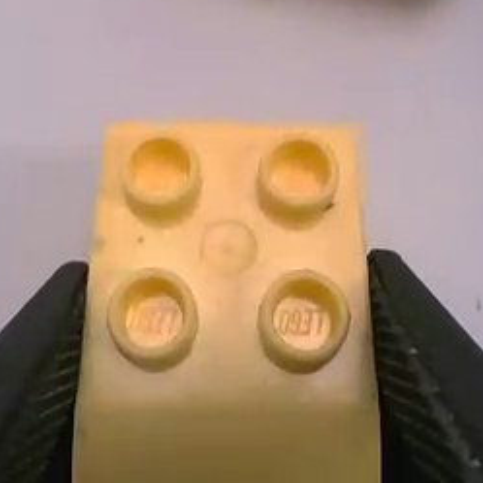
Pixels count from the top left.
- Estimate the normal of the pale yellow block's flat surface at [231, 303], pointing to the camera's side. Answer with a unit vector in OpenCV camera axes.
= x=0.01, y=-0.30, z=-0.95
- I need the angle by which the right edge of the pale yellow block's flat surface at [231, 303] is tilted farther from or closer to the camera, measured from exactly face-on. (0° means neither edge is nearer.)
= 0 degrees
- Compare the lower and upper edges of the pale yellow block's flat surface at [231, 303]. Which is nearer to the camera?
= lower
